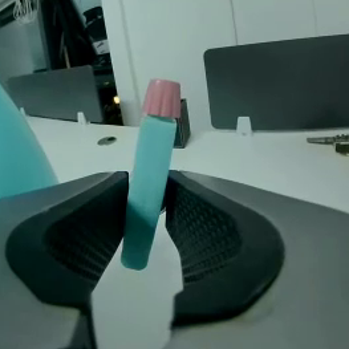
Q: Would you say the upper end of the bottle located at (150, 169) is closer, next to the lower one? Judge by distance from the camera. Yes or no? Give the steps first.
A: Ends: upper (166, 80); lower (130, 268)
Axis, lower to upper (right, down, forward): [0.19, -0.89, -0.42]
Result: Yes
